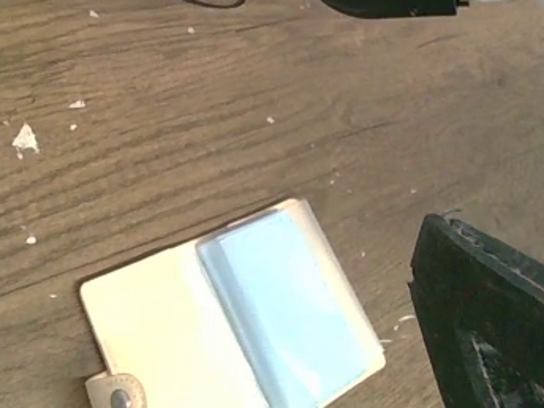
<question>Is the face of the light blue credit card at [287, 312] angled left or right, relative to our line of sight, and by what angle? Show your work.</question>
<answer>Normal (right, down, forward): (0.51, -0.31, -0.80)
Result: 33° right.</answer>
